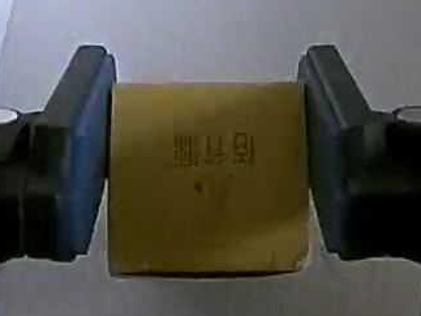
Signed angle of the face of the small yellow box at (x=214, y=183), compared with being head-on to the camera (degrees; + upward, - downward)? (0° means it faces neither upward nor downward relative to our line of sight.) 3
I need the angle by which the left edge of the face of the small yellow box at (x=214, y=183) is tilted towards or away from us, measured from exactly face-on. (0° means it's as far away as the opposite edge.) towards by 4 degrees
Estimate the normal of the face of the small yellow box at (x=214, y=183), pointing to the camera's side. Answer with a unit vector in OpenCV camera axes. (0.07, -0.09, -0.99)
